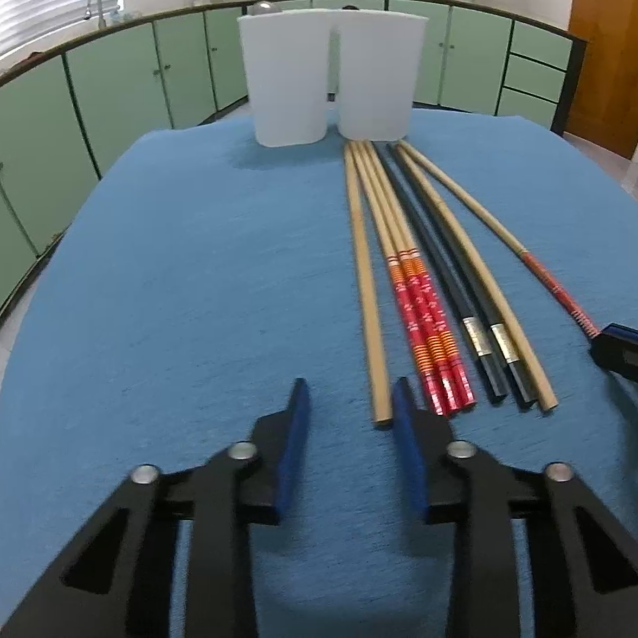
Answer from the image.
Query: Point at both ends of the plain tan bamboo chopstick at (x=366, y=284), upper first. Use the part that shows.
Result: (x=345, y=145) and (x=384, y=425)
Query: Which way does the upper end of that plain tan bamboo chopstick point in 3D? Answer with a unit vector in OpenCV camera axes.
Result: [-0.01, -0.81, 0.59]
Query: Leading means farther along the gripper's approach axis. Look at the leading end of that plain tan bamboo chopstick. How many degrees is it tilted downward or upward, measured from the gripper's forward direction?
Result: upward by 36 deg
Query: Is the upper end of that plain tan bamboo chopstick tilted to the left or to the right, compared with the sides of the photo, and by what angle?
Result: to the left by 8 deg
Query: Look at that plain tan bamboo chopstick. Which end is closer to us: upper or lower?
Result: the lower end
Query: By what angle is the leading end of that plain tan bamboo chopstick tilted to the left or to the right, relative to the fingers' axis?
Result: to the left by 5 deg
